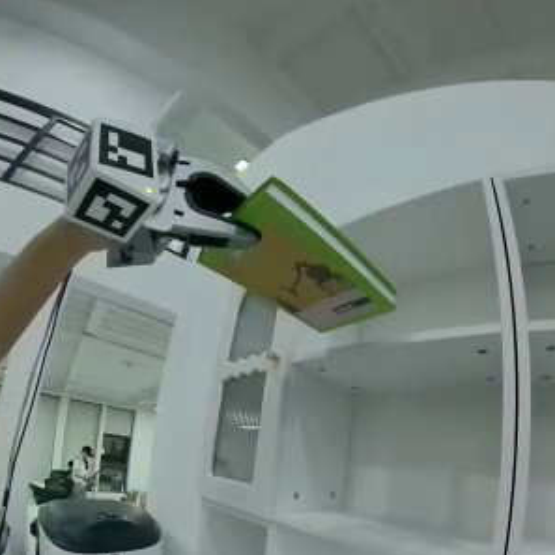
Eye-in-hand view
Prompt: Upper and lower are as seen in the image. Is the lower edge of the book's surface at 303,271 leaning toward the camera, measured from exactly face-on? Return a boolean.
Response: False

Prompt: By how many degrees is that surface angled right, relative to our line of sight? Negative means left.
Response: -9

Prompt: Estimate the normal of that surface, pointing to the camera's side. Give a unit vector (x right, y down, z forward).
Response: x=-0.15, y=0.75, z=-0.64

